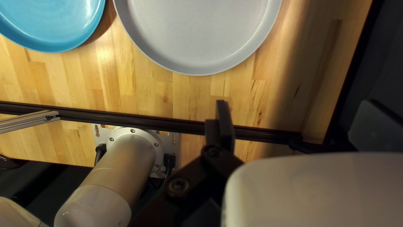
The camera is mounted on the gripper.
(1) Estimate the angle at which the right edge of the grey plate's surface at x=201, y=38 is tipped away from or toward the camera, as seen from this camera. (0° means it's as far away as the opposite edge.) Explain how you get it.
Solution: Normal (right, down, forward): x=-0.11, y=0.44, z=-0.89
Result: Toward by 6°
